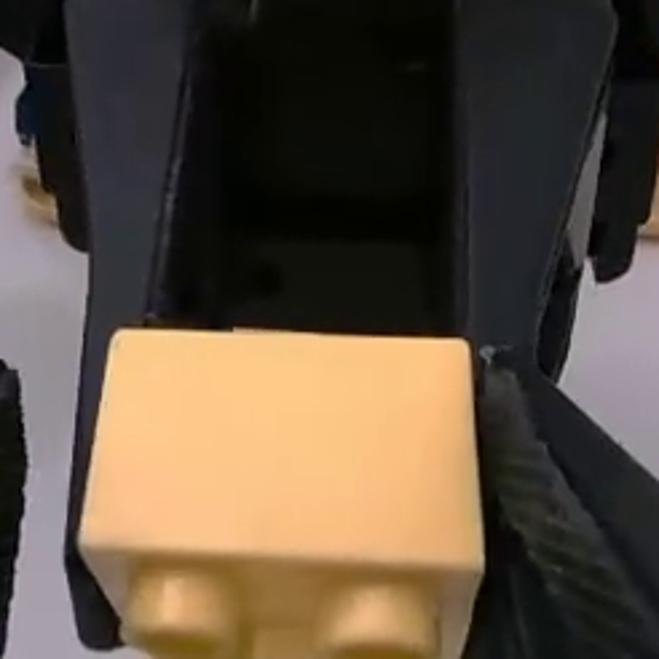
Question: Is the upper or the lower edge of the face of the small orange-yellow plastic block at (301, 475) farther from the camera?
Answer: the upper edge

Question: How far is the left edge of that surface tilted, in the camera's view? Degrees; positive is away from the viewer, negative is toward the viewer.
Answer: 2

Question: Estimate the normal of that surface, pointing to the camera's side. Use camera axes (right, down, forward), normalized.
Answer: x=0.00, y=-0.38, z=-0.92

